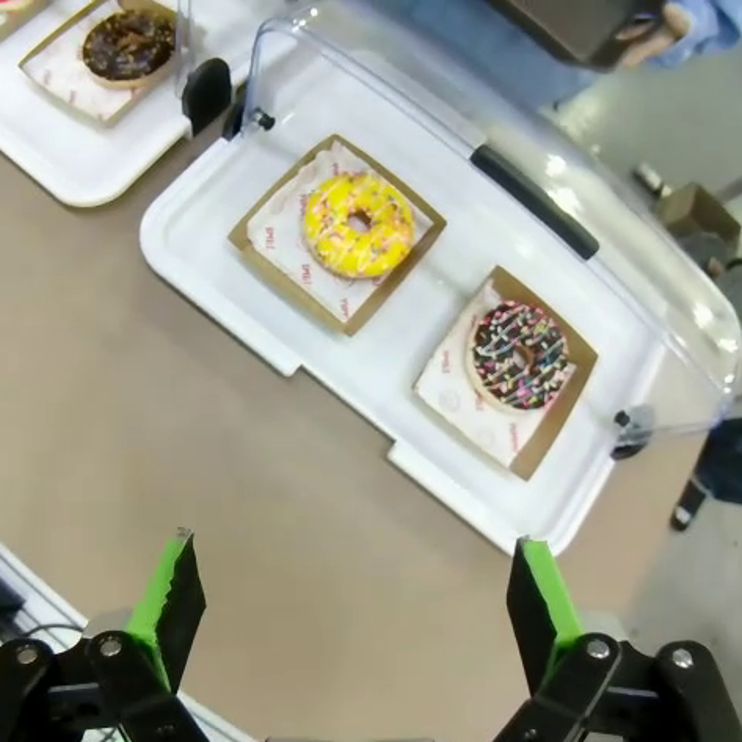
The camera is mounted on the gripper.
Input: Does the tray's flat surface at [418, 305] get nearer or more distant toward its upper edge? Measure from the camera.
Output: more distant
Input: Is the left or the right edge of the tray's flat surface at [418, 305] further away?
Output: right
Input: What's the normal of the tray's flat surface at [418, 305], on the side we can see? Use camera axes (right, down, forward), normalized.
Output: x=0.25, y=-0.19, z=-0.95
